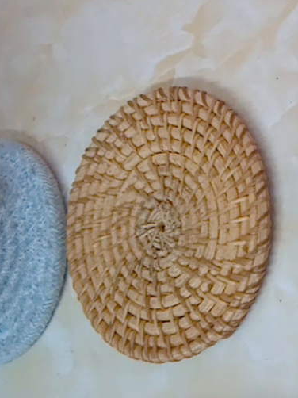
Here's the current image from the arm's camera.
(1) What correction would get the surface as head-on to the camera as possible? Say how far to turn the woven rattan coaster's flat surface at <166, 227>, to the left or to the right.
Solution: turn it right by 43°
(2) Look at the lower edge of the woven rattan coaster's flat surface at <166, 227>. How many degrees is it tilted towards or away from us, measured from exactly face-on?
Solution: towards by 6°
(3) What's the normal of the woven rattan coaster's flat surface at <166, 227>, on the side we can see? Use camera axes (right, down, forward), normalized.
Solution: [-0.70, -0.12, -0.70]
